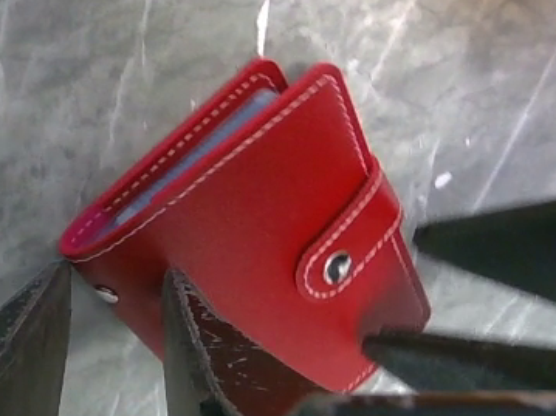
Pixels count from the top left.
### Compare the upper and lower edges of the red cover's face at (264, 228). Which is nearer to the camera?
Upper

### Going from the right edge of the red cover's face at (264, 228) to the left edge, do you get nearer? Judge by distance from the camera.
Yes

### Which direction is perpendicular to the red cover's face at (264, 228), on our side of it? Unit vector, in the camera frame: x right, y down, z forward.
x=0.52, y=0.41, z=-0.75

